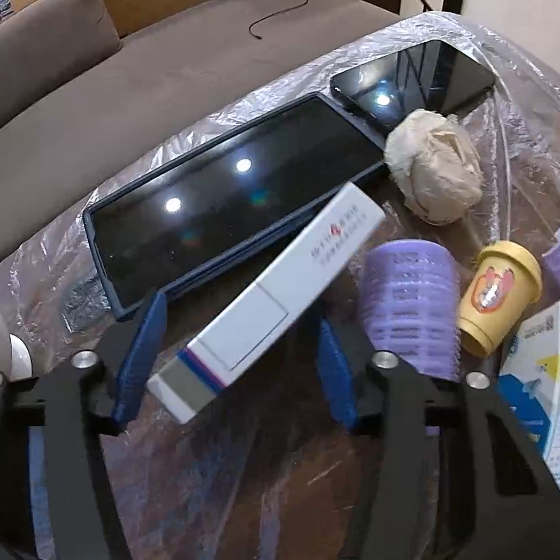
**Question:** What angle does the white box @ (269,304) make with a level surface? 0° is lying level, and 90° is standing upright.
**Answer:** 4 degrees.

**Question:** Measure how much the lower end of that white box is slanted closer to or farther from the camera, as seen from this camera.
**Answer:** 16 degrees closer.

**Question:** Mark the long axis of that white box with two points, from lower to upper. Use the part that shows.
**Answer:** (161,404) and (368,196)

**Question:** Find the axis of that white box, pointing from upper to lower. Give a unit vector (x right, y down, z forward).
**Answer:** (-0.67, 0.68, -0.29)

